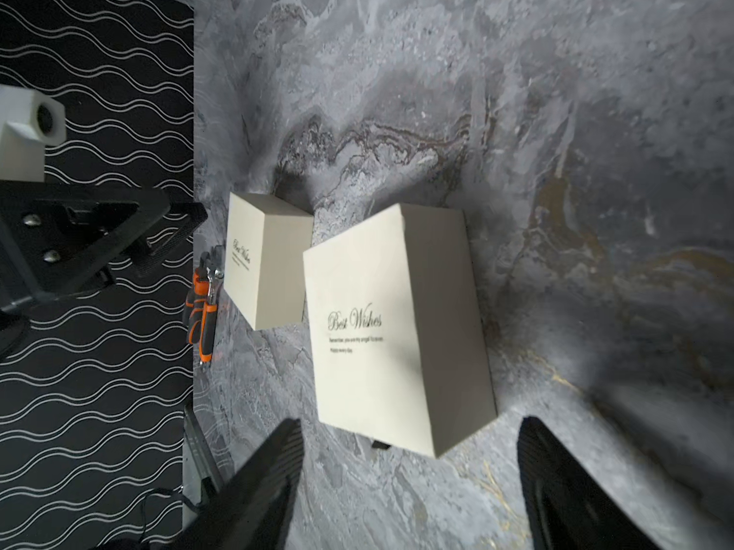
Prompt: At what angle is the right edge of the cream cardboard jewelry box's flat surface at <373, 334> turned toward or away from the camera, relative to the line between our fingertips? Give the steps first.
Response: Normal (right, down, forward): [-0.81, 0.05, -0.59]
Line between the fingertips: [0.99, 0.01, -0.14]
Result: Toward by 46 degrees

